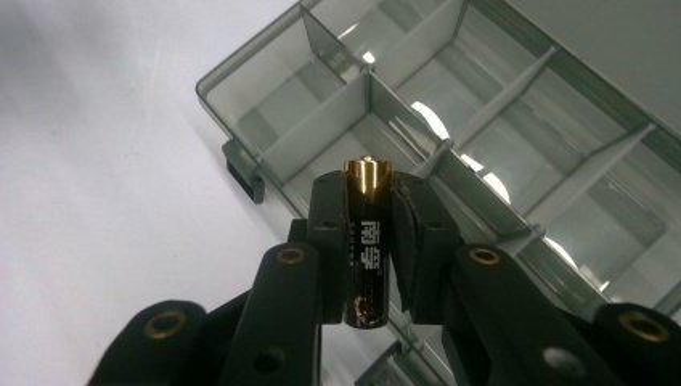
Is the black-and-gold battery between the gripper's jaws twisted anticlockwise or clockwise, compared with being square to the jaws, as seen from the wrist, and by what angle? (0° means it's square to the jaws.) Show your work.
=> Ends: upper (371, 156); lower (369, 328)
Axis, lower to upper (right, down, forward): [0.00, -0.99, -0.13]
Fingers: [-0.01, -0.31, 0.95]
Result: 0°
